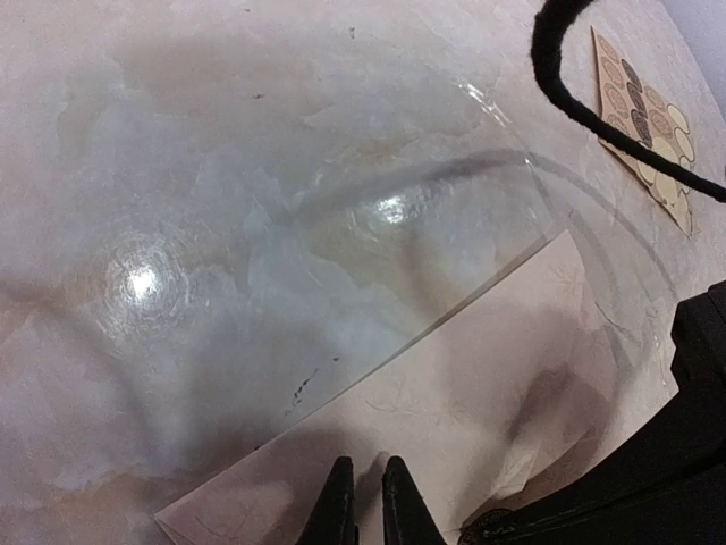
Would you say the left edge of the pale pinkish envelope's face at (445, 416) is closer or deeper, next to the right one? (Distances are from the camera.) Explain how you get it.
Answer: Normal (right, down, forward): [0.38, -0.18, -0.91]
Result: closer
